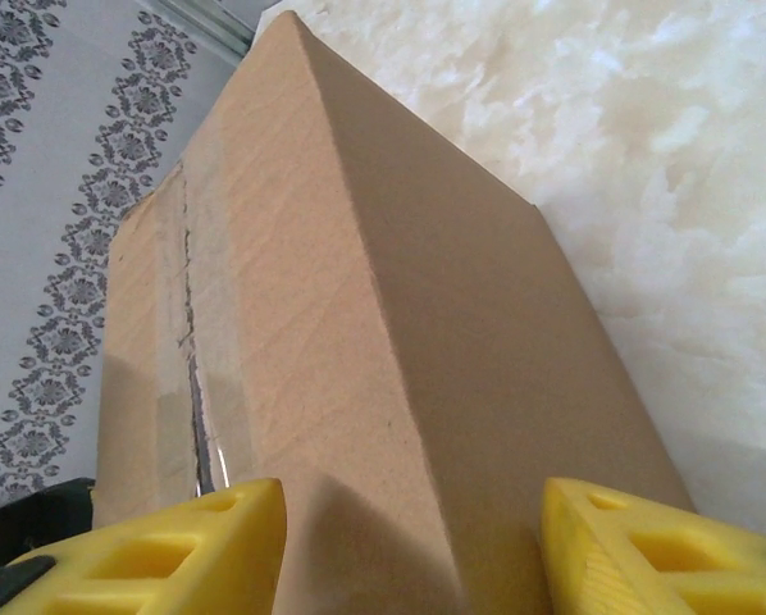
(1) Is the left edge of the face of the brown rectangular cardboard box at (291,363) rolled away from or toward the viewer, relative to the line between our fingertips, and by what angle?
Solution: away by 42°
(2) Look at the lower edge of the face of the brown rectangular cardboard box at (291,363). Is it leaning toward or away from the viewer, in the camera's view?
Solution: toward
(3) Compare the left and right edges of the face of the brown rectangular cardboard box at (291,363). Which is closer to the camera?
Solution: right
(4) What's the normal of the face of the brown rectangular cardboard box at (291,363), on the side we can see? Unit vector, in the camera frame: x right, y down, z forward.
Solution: x=-0.70, y=-0.22, z=-0.68
